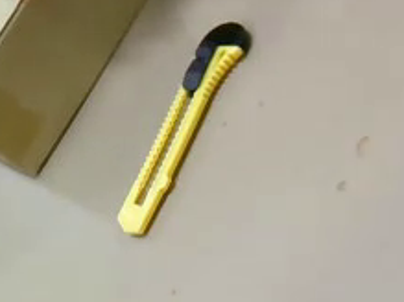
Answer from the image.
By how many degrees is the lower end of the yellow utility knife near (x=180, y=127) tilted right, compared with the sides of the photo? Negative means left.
-26
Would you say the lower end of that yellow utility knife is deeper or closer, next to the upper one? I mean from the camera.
closer
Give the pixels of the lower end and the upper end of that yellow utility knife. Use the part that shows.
(x=127, y=233) and (x=229, y=19)
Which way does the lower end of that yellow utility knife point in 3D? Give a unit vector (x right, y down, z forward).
(-0.43, 0.87, -0.21)
